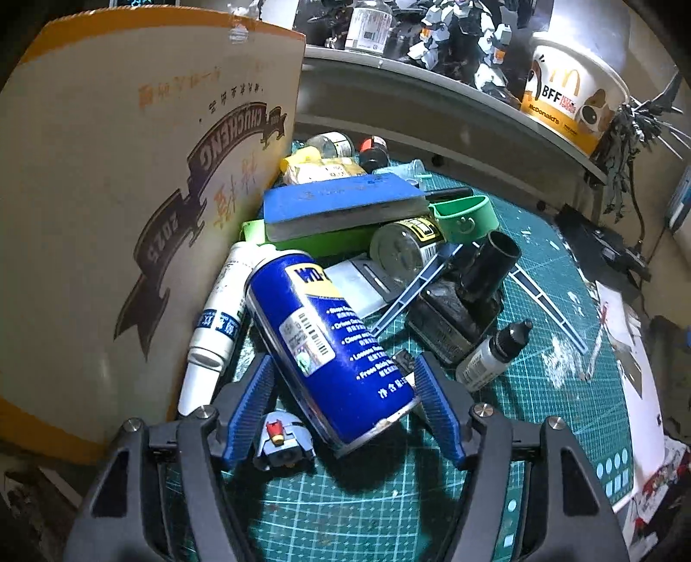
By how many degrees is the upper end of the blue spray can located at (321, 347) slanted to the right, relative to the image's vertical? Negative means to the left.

-32

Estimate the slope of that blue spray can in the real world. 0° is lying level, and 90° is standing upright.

4°

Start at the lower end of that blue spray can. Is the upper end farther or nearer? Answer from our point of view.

farther

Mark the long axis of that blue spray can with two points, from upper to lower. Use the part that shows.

(269, 257) and (378, 434)

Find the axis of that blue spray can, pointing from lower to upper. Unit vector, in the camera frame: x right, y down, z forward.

(-0.53, -0.73, 0.43)

